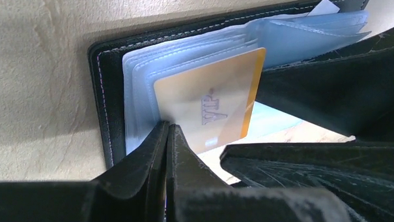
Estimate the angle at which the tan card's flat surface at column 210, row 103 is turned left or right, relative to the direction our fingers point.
22° right
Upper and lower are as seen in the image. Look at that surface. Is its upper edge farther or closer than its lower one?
Closer
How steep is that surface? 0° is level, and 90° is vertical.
4°
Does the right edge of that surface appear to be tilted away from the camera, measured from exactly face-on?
Yep
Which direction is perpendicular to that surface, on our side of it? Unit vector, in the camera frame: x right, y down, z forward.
x=0.41, y=0.70, z=-0.58
